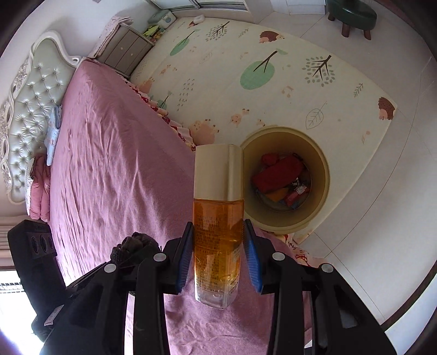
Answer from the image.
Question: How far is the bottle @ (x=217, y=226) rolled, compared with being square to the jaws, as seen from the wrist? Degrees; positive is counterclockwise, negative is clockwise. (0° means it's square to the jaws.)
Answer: -2

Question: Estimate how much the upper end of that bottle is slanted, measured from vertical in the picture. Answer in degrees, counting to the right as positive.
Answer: 2

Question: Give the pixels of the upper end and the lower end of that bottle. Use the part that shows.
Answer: (x=220, y=144) and (x=214, y=308)

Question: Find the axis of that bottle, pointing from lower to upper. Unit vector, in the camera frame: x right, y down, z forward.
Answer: [0.03, -1.00, 0.01]

